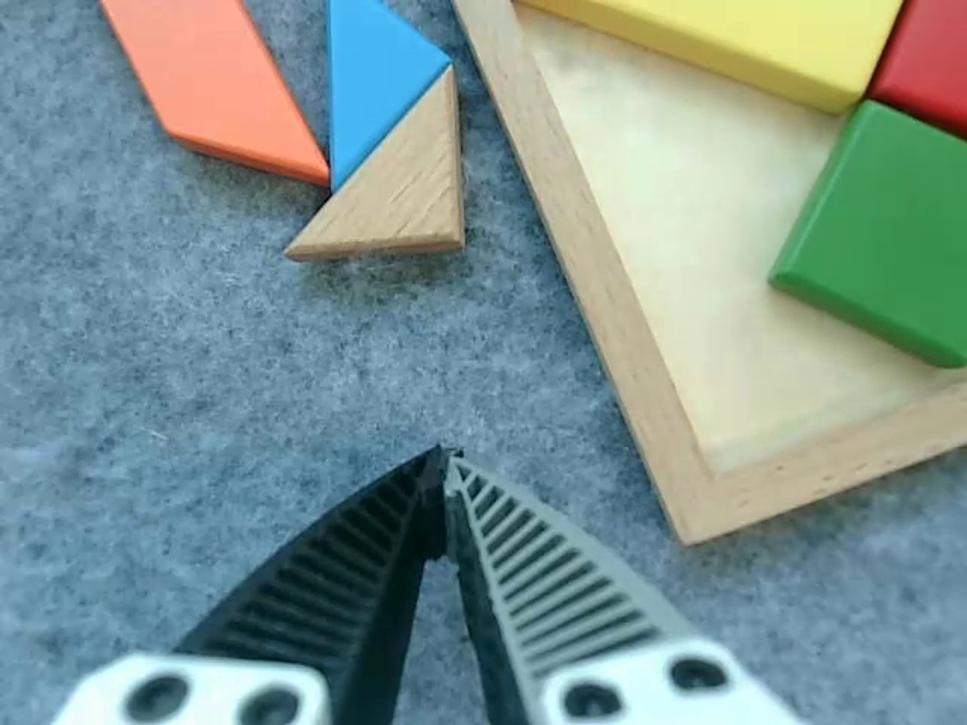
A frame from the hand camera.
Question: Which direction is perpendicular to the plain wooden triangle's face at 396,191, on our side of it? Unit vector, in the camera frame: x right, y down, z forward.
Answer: (-0.12, -0.12, -0.99)

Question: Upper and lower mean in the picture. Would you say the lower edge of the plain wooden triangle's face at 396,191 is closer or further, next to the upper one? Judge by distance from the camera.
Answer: Closer

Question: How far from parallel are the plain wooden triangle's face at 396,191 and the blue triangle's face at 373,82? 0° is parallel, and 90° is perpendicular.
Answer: 4°

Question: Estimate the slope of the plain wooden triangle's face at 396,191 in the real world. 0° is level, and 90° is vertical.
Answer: 4°

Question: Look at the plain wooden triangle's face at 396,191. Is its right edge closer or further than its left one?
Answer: Closer

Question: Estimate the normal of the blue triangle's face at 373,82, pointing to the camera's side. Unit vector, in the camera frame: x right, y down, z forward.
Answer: (-0.09, -0.06, -0.99)

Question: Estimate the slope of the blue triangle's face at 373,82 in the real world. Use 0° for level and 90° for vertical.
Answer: 2°

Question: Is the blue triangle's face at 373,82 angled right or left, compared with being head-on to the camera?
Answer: Left

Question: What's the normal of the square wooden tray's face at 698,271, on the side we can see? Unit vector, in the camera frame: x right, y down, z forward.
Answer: (-0.11, -0.06, -0.99)

